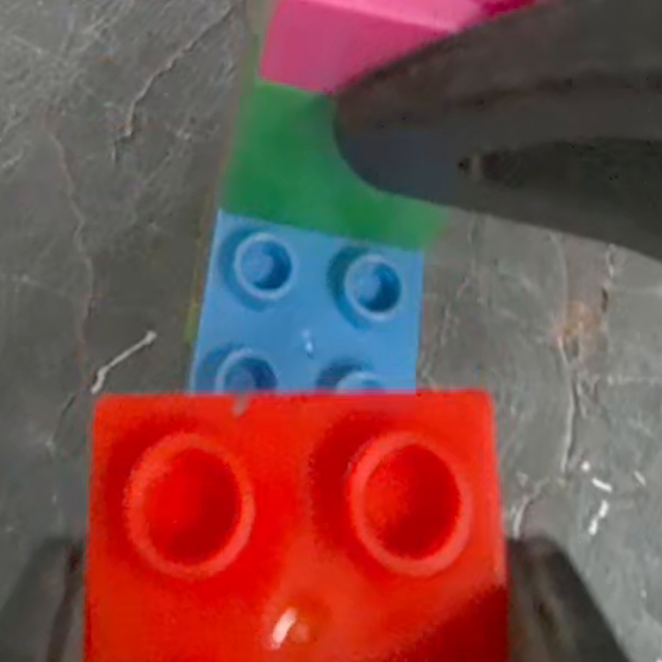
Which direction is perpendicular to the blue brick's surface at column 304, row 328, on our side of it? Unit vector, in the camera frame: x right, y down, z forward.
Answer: [0.15, -0.28, -0.95]
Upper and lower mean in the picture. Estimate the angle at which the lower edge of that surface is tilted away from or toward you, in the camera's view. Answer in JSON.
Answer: {"direction": "toward", "degrees": 16}
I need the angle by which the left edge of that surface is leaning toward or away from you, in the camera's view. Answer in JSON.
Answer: {"direction": "toward", "degrees": 8}
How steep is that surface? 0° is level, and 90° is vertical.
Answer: 4 degrees
